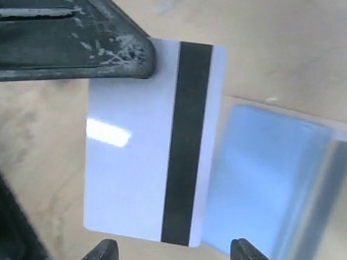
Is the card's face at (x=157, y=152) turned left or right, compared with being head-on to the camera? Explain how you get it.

Normal (right, down, forward): x=-0.20, y=0.13, z=-0.97
Result: Left.

